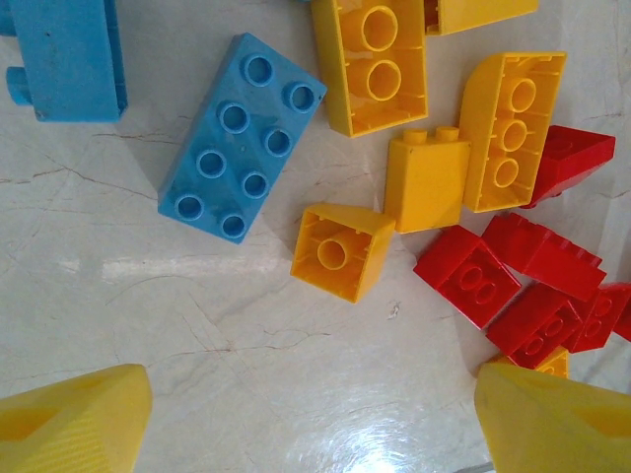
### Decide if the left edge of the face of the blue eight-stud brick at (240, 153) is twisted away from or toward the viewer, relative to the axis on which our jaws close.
toward the viewer

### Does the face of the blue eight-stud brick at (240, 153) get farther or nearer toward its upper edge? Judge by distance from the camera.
nearer

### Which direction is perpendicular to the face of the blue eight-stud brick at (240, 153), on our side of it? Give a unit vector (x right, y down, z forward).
(0.30, 0.38, -0.88)

